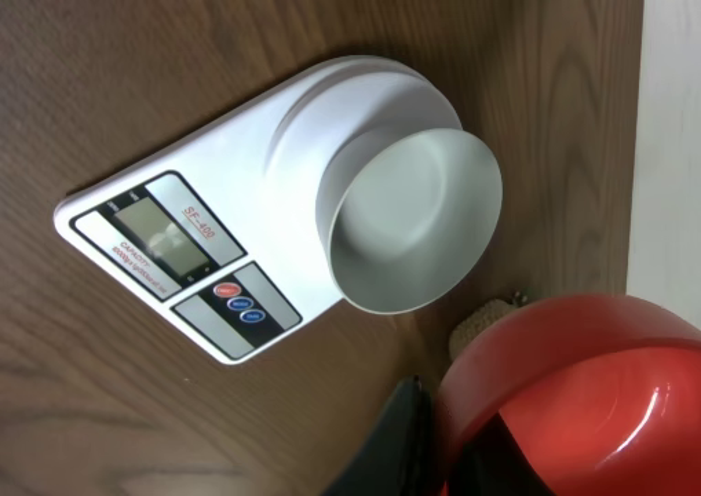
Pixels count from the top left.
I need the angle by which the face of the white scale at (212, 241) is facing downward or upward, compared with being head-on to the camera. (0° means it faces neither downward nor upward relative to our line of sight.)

downward by 33 deg

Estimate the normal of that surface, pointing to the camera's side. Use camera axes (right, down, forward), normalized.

x=0.33, y=0.56, z=-0.76

